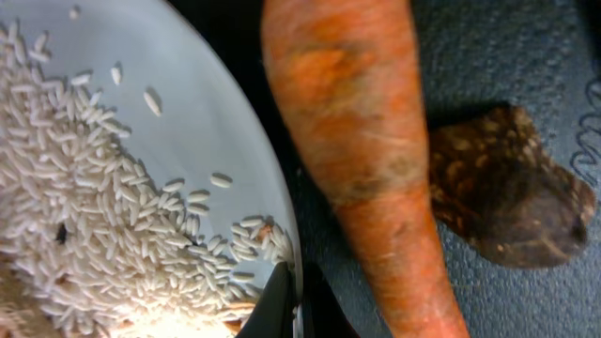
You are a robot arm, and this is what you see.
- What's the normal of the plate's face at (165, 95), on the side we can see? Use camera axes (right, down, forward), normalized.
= (0.00, 0.30, -0.95)
